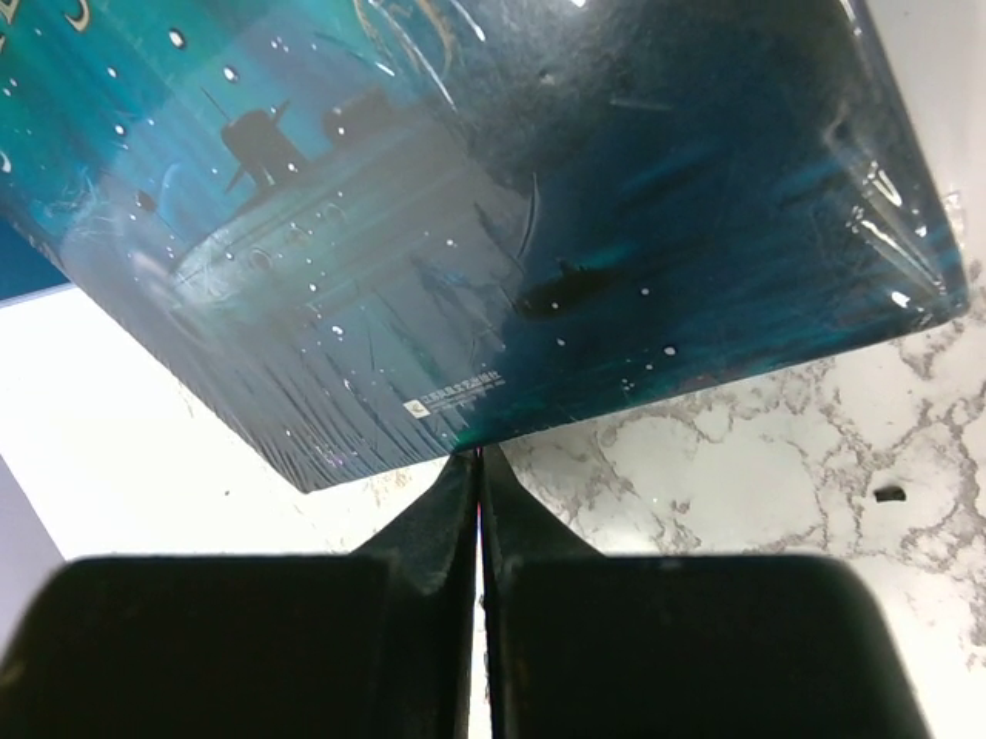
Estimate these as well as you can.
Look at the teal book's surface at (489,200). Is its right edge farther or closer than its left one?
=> Closer.
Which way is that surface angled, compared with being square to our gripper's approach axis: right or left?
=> Left.
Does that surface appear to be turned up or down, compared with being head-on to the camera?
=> Down.
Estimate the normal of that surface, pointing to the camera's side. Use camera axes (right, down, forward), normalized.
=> (-0.30, 0.62, -0.73)
